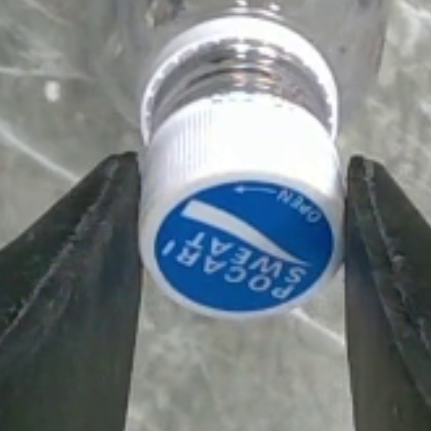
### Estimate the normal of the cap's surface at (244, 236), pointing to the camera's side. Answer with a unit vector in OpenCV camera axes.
x=-0.01, y=0.57, z=-0.82

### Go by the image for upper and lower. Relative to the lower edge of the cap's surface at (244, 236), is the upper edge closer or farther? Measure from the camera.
closer

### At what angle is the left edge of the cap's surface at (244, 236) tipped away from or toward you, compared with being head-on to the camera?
toward by 1 degree

